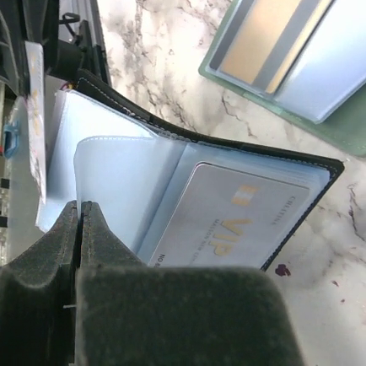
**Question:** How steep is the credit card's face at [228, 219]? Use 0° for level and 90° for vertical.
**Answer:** 60°

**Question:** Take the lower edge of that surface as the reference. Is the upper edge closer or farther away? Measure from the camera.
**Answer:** closer

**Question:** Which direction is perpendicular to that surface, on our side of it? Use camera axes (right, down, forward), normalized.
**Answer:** x=-0.02, y=0.49, z=-0.87

